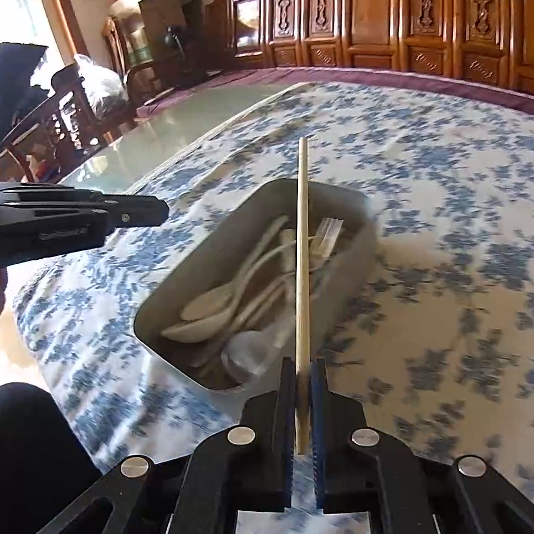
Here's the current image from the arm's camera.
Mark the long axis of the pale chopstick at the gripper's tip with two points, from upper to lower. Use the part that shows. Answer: (x=303, y=137) and (x=302, y=454)
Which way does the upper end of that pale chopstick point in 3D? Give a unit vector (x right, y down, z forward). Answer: x=0.06, y=-0.79, z=0.61
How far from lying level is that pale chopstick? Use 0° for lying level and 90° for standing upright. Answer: 7°.
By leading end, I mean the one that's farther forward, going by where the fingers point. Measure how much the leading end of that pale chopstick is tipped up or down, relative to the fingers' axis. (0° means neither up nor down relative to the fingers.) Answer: 41° up.
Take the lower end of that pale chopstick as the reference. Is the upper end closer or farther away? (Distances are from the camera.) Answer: Farther away.
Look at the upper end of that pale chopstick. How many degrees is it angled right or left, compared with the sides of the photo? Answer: 0°.
